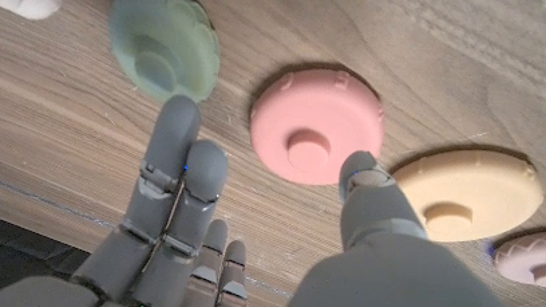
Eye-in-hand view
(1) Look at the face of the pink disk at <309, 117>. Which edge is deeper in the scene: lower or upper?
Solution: Lower
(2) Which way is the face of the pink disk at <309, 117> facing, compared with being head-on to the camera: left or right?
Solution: Left
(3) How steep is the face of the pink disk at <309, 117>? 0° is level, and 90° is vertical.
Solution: 5 deg
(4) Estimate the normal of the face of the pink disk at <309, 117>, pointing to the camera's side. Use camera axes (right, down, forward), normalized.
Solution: x=-0.21, y=0.71, z=-0.68
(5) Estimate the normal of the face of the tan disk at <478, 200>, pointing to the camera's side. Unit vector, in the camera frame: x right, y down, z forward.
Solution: x=-0.16, y=0.73, z=-0.67
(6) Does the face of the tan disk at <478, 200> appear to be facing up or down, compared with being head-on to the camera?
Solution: Down
